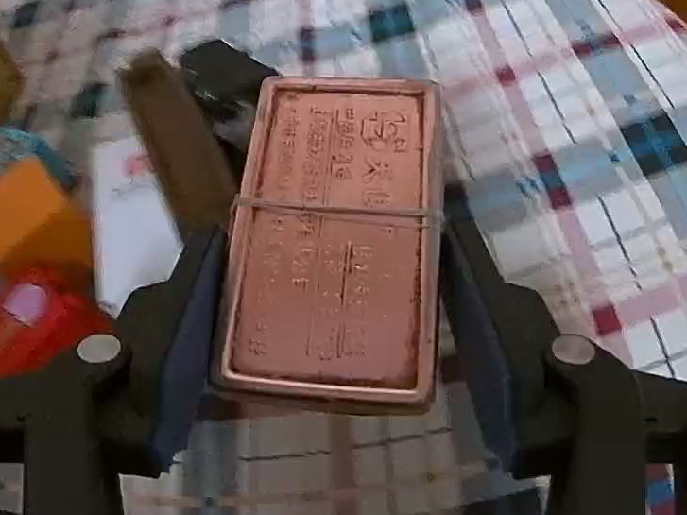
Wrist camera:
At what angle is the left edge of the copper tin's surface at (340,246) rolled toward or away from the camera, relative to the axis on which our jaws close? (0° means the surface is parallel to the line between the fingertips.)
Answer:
away by 6 deg
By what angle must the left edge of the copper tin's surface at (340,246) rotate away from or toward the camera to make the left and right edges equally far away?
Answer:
turn it toward the camera by 5 deg
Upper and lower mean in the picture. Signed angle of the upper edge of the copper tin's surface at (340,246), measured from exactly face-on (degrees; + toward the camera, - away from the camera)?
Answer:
-21
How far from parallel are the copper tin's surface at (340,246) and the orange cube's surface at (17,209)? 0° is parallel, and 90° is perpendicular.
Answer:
12 deg
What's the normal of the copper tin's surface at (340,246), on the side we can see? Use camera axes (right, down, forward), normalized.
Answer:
[-0.08, -0.33, -0.94]
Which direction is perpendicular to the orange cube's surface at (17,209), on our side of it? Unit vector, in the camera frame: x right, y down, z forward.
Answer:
[-0.21, -0.48, -0.85]
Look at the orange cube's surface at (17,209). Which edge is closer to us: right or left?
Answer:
right
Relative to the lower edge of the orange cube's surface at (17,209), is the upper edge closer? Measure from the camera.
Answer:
no
